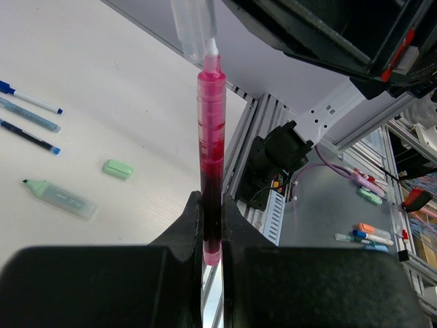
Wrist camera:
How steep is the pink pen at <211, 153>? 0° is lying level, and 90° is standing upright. 58 deg.
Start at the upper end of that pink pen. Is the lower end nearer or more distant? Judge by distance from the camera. More distant.
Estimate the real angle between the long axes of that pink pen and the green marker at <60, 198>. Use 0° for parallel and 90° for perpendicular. 61 deg.
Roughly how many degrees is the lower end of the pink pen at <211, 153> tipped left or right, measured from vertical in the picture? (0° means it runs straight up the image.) 0 deg.
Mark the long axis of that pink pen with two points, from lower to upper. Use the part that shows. <212, 264> and <211, 38>
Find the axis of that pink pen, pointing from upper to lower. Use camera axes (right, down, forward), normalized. (-0.01, 0.80, 0.60)
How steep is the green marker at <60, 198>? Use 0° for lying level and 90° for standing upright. 1 deg.
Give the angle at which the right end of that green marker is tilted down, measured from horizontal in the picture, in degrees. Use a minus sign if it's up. 24
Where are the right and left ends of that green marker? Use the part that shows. <94, 213> and <22, 181>
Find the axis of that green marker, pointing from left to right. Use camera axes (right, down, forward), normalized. (0.86, 0.46, 0.21)
